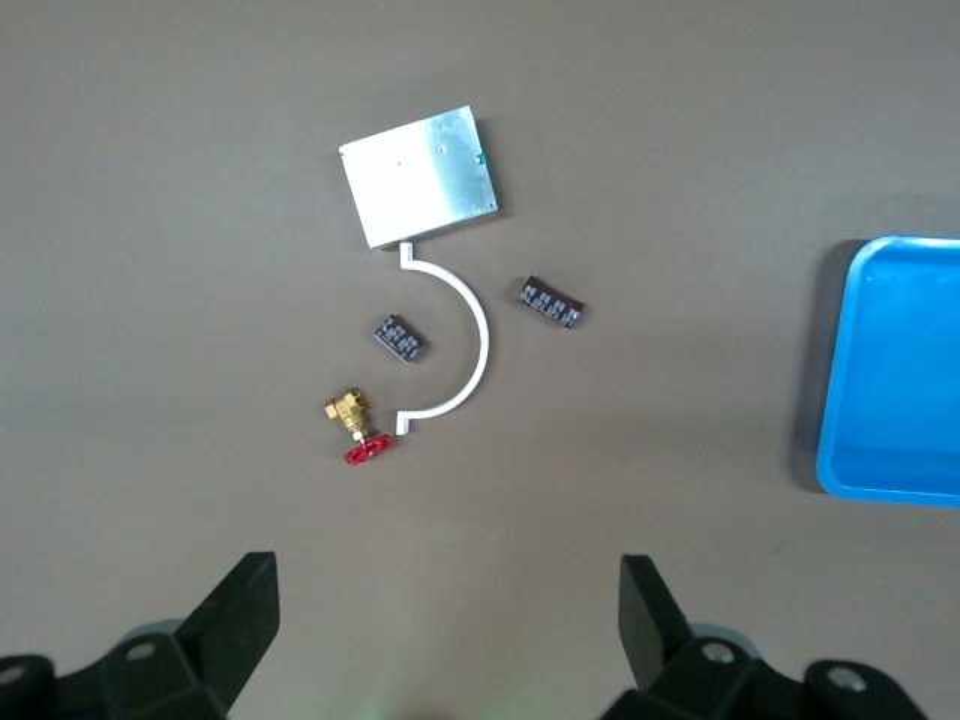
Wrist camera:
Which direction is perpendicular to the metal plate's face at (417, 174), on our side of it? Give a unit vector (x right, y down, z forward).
[-0.04, 0.19, -0.98]

